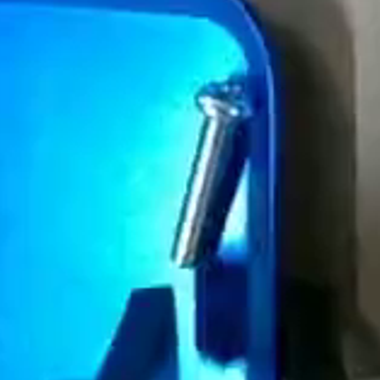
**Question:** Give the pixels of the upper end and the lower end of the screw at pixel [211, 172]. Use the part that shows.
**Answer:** [233, 79] and [188, 269]

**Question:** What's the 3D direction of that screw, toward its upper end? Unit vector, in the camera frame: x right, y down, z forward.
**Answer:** [0.21, -0.92, -0.33]

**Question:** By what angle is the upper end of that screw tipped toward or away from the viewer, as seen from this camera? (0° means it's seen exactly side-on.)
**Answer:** 18 degrees toward the viewer

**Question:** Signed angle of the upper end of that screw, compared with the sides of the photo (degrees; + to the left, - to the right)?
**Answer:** -13

